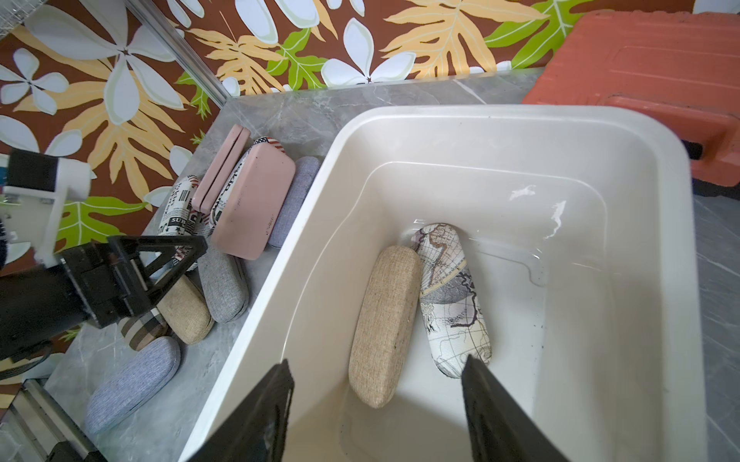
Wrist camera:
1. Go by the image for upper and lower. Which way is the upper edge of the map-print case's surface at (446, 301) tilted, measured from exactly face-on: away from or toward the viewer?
away from the viewer
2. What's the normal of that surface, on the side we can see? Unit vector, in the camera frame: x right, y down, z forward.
[-0.30, -0.44, -0.84]
